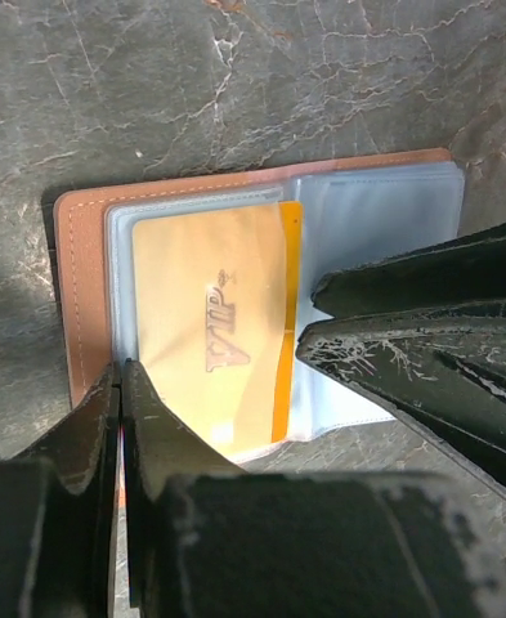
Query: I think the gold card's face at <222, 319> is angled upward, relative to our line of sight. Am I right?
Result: no
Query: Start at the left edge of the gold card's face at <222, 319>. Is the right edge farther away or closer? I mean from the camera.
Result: farther away
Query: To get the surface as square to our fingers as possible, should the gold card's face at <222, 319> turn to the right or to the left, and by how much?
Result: turn it left by 22 degrees
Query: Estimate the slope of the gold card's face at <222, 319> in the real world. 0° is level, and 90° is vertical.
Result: 6 degrees
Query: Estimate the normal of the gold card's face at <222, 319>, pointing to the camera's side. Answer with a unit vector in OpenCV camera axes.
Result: x=0.54, y=0.29, z=-0.79
